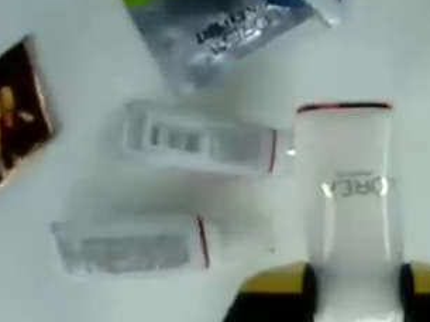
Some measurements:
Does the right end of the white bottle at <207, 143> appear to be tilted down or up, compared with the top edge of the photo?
down

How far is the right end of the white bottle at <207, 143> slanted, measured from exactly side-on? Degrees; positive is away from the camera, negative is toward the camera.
15

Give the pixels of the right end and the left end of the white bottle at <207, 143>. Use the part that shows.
<293, 156> and <123, 129>

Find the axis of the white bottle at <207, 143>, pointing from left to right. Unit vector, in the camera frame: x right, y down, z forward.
[0.96, 0.11, 0.27]

